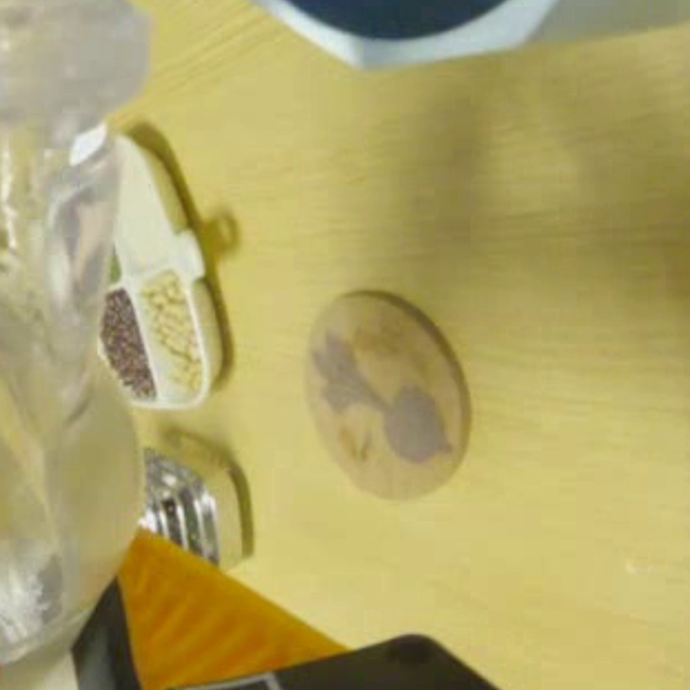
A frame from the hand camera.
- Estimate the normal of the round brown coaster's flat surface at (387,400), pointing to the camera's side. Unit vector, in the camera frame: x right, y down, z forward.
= [-0.73, 0.34, -0.59]
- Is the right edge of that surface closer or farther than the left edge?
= Closer.
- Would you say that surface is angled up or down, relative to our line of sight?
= Down.
